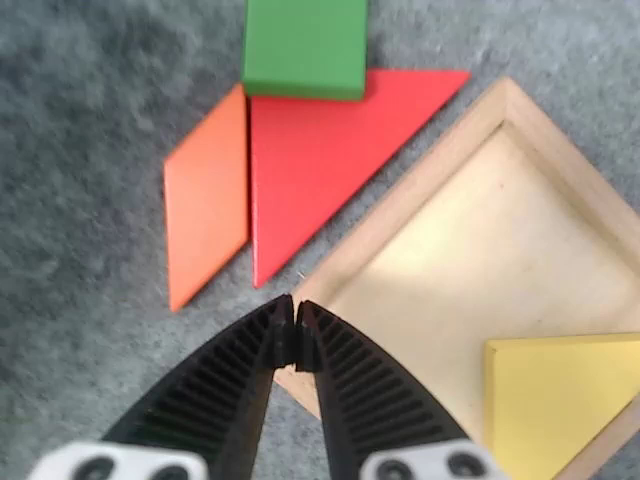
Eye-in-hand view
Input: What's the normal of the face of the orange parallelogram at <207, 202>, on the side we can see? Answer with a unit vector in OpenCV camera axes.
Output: [0.02, 0.12, -0.99]
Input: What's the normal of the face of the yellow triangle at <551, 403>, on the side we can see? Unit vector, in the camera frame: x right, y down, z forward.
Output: [0.03, 0.14, -0.99]
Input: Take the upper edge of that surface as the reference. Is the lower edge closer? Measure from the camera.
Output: No.
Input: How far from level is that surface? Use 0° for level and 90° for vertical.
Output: 1 degree.
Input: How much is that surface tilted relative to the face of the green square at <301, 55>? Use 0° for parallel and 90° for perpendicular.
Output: 12 degrees.
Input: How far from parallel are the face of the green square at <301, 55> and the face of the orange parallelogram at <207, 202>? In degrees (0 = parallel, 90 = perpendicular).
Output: 11 degrees.
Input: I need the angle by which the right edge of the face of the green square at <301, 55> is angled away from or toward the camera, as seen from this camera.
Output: 5 degrees away.
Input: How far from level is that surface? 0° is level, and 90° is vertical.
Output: 11 degrees.
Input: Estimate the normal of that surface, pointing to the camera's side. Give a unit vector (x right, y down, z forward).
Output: [0.11, -0.05, -0.99]
